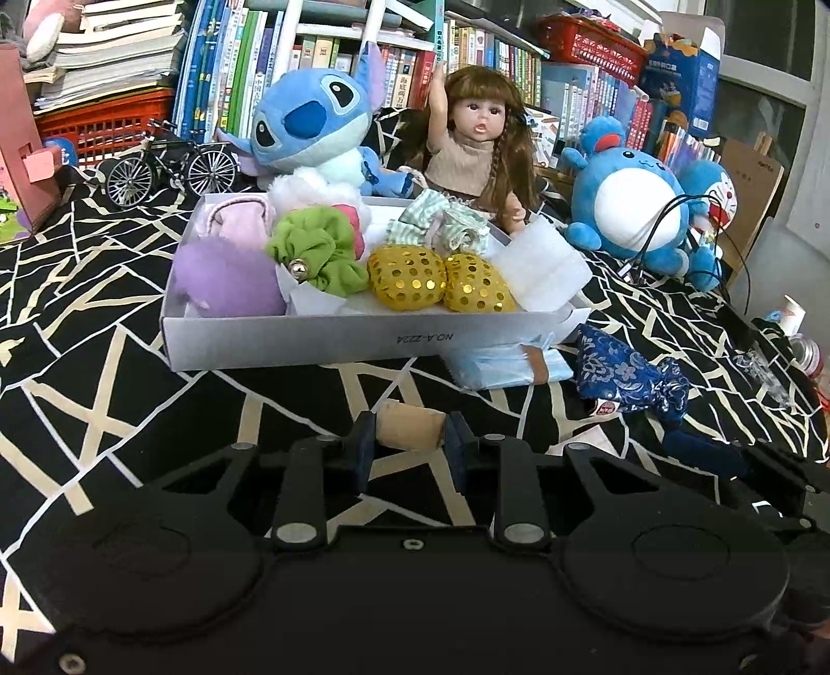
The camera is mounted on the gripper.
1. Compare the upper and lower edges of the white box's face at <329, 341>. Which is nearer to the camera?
Upper
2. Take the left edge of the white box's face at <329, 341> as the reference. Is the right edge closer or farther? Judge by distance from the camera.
Farther
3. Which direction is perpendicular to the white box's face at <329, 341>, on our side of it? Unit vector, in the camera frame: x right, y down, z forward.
x=0.34, y=0.64, z=-0.69
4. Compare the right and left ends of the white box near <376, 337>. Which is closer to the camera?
Left
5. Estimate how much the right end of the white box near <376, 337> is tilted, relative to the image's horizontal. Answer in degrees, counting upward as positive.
4
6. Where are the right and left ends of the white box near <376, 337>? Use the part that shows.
<591, 322> and <162, 350>
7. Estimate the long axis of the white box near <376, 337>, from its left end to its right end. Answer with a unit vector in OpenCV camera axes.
x=0.92, y=-0.06, z=0.39
